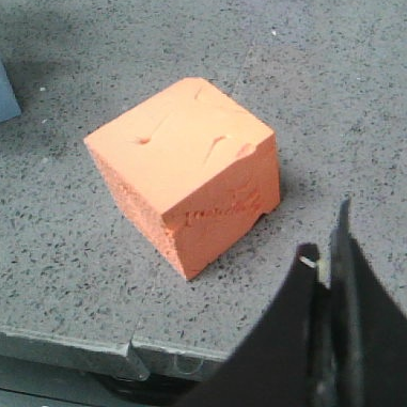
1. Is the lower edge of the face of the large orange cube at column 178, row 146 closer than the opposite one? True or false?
True
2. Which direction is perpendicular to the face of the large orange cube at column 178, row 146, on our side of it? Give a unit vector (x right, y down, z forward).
[-0.16, -0.56, -0.81]
